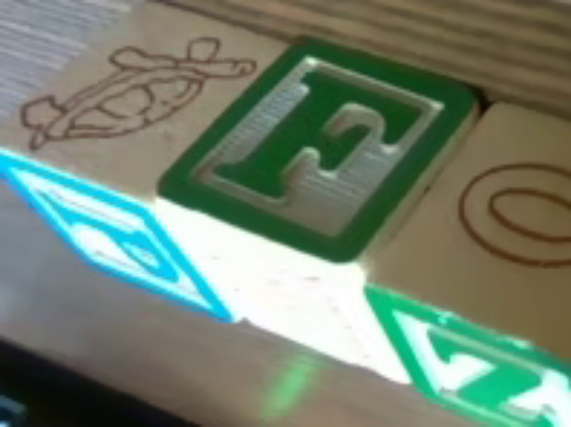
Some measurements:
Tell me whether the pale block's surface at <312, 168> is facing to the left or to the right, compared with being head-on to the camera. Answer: To the left
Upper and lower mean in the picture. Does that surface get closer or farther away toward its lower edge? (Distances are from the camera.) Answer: Closer
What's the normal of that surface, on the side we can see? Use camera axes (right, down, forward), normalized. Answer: (-0.32, -0.58, -0.75)
